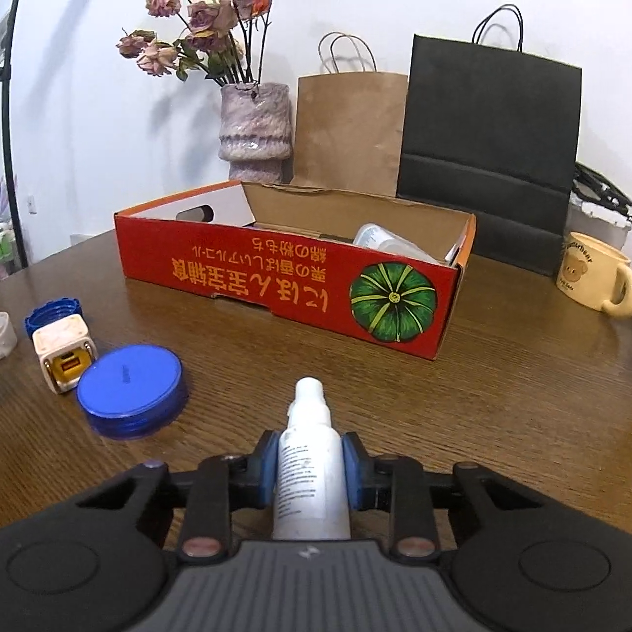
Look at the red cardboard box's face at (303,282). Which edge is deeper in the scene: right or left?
left
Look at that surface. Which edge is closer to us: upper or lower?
upper
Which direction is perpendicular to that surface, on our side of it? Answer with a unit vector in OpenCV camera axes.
x=-0.43, y=0.46, z=-0.78
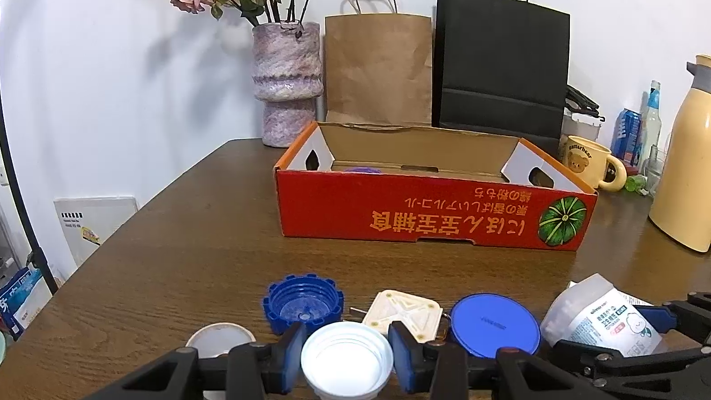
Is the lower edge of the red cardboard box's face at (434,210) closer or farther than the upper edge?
farther
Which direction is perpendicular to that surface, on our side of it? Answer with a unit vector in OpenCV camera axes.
x=-0.05, y=0.46, z=-0.89
